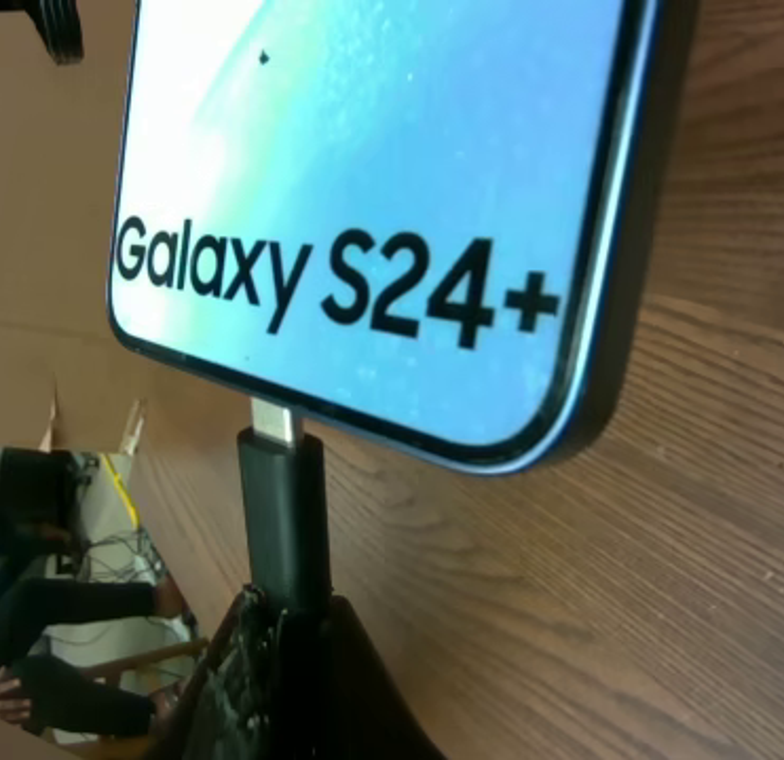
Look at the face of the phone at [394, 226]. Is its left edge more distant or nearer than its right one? more distant
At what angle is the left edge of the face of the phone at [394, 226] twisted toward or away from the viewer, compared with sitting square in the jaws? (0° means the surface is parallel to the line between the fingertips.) away from the viewer by 45°
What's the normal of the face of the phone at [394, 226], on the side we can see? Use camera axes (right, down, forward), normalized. (-0.63, -0.03, -0.78)
